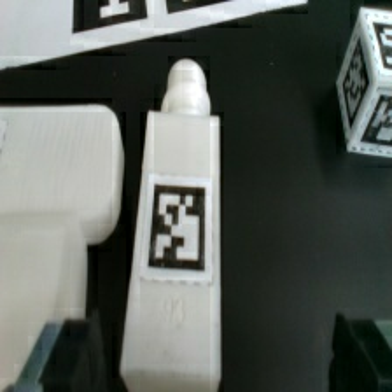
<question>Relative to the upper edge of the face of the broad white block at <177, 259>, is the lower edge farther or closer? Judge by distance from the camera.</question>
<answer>closer</answer>
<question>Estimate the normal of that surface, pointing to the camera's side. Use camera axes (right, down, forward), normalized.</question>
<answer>x=0.02, y=-0.56, z=-0.83</answer>
